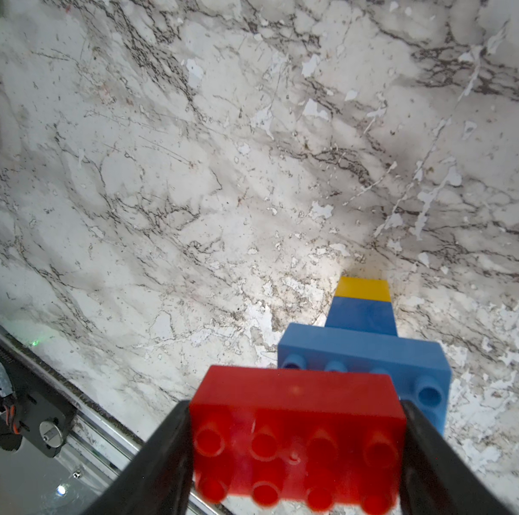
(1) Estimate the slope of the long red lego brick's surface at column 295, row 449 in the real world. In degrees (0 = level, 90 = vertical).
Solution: 14°
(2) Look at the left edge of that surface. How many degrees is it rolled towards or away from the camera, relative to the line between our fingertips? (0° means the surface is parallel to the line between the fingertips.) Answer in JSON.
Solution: {"direction": "away", "degrees": 3}
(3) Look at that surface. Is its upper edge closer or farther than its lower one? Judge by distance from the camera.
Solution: closer
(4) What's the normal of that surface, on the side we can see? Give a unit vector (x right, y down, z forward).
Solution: x=-0.15, y=0.09, z=-0.98
